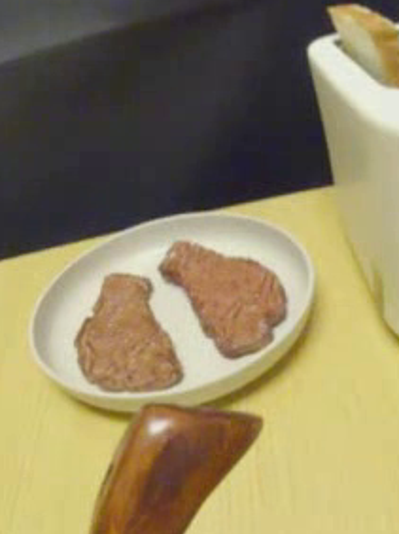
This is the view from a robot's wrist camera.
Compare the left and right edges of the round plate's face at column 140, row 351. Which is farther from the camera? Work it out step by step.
Normal (right, down, forward): x=-0.27, y=-0.75, z=-0.60
Result: left
